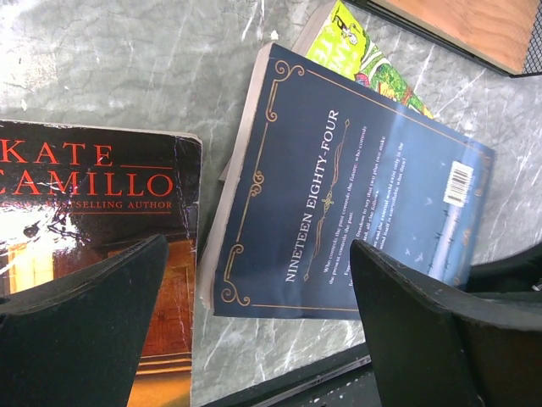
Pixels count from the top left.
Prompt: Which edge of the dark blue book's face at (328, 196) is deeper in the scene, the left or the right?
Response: right

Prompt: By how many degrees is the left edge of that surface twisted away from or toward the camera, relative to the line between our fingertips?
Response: toward by 30°

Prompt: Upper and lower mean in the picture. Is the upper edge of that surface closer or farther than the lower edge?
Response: closer

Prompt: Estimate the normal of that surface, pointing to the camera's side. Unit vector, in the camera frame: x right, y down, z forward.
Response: (0.49, 0.16, -0.86)

